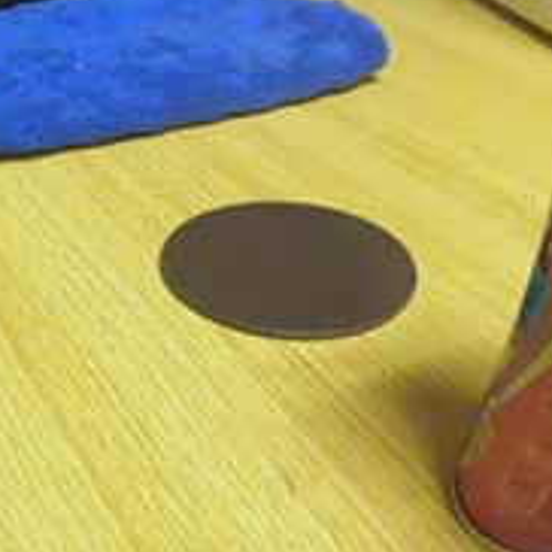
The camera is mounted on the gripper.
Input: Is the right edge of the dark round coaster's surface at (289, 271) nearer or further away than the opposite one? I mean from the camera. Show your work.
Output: Normal (right, down, forward): (0.11, -0.83, -0.54)
Result: Further away
